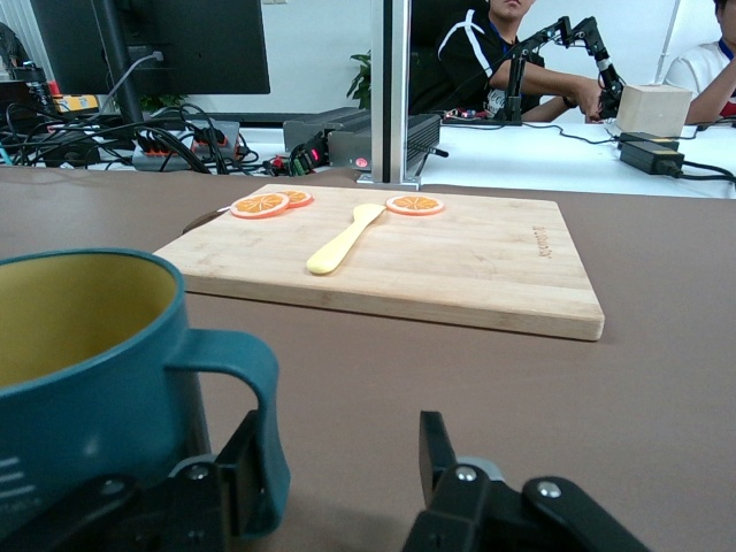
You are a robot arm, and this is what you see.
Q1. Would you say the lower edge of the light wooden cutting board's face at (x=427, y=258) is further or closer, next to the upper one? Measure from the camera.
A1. closer

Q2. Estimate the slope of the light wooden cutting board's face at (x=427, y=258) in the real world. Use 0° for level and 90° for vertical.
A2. 1 degree

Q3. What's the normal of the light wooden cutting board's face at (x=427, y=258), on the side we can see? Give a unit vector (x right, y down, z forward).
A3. (-0.01, -0.89, -0.45)

